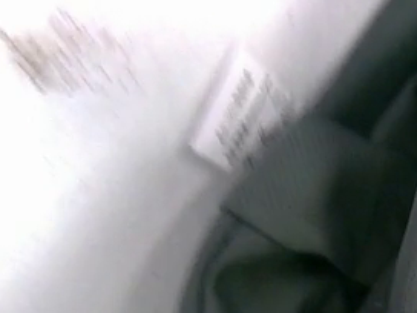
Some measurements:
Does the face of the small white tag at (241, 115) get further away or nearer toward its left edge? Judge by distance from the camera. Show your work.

Normal (right, down, forward): [0.18, 0.09, -0.98]
Result: nearer

